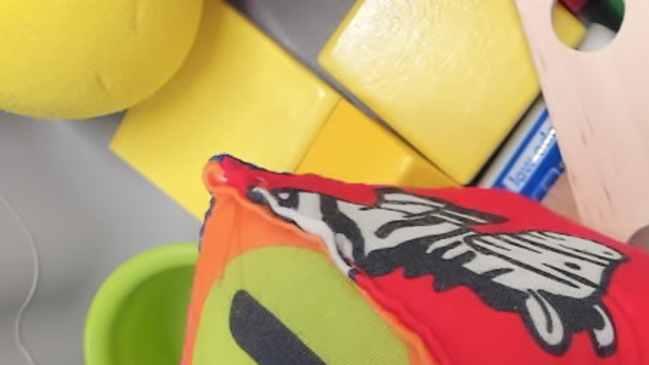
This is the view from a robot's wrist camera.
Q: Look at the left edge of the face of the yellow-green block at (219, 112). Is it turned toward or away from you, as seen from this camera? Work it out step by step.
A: Normal (right, down, forward): [-0.26, -0.03, -0.96]
Result: away from me
